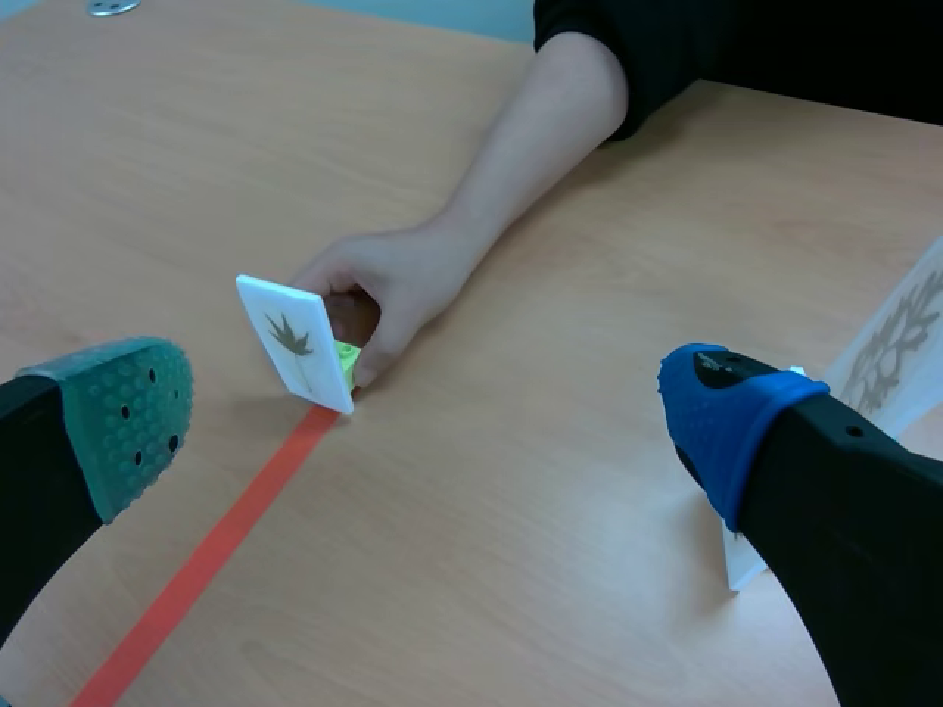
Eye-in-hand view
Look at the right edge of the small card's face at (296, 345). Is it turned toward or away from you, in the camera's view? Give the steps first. Normal (right, down, forward): (-0.42, 0.66, -0.62)
Result: Toward.
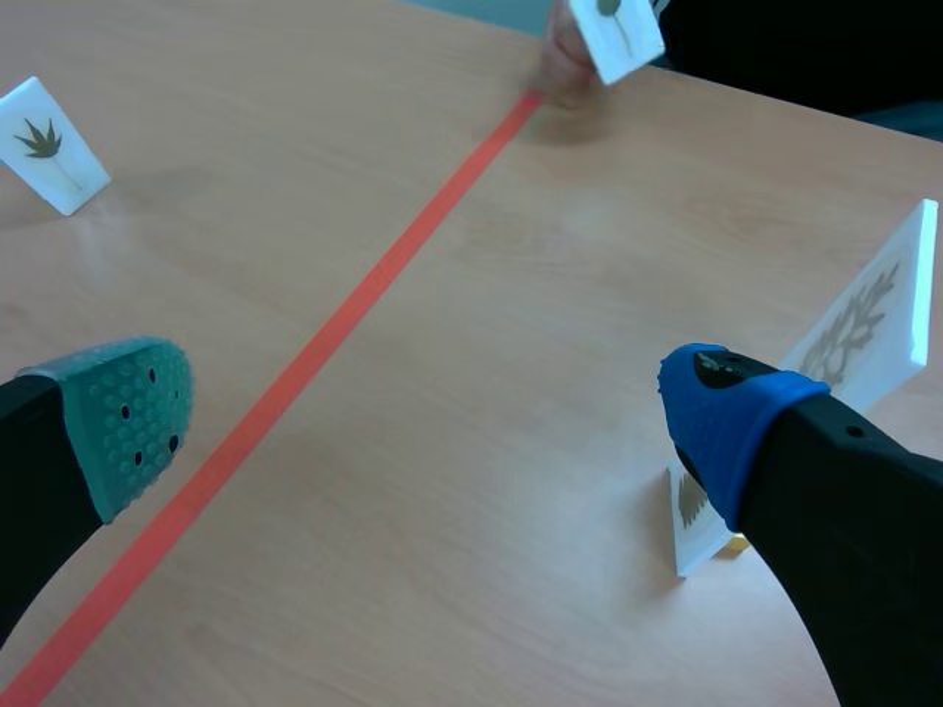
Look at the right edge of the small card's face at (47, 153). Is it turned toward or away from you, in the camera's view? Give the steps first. Normal (right, down, forward): (0.91, 0.34, -0.22)
Result: Away.
